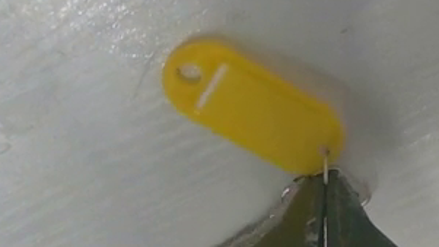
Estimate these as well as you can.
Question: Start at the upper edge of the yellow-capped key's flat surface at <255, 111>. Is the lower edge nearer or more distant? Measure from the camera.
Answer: More distant.

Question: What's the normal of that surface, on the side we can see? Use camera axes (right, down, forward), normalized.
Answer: (-0.03, 0.48, -0.88)

